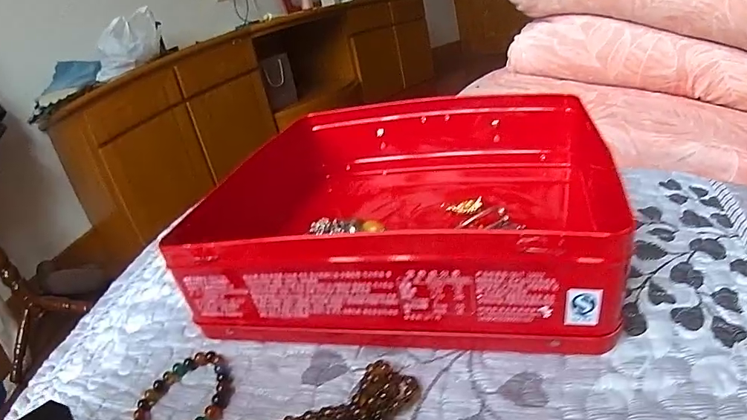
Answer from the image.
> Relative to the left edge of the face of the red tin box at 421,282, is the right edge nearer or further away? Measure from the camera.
Nearer
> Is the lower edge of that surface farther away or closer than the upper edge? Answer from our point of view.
Farther away
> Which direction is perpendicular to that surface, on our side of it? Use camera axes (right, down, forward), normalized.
(-0.26, 0.47, -0.84)
